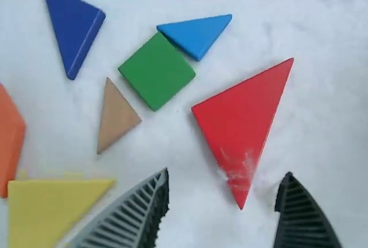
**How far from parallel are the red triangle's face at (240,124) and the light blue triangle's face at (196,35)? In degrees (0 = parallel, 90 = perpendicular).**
4 degrees

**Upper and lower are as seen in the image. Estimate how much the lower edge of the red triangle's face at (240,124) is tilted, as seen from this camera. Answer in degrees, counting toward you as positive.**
2

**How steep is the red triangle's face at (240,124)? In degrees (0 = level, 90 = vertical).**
2 degrees

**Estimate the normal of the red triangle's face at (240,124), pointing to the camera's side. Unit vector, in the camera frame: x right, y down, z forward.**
(-0.07, -0.03, -1.00)

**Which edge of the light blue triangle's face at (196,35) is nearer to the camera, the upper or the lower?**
the lower edge

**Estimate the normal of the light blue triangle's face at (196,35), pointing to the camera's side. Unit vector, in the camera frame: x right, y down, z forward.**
(-0.04, -0.10, -0.99)

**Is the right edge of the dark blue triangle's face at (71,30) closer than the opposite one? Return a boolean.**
true

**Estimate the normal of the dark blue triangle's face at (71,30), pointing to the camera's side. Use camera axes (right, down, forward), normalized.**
(-0.15, -0.05, -0.99)

